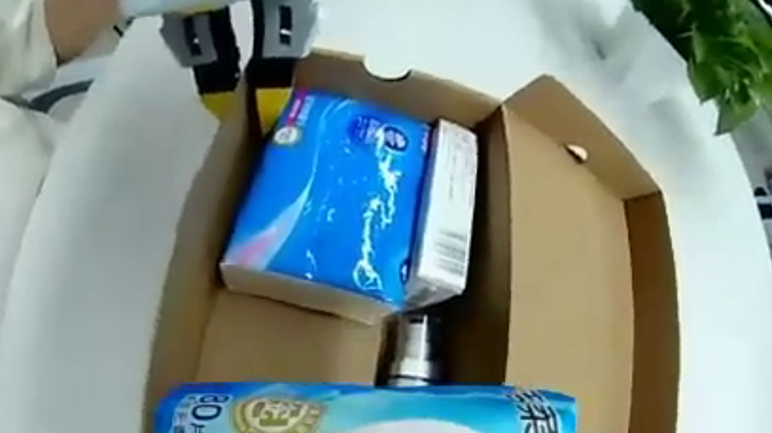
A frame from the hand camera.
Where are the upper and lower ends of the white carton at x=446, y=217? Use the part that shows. x=457, y=122 and x=432, y=314
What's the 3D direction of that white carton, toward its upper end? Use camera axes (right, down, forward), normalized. x=0.17, y=-0.85, z=0.49
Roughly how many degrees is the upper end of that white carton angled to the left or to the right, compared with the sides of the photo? right by 7 degrees
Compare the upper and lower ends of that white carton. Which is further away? upper
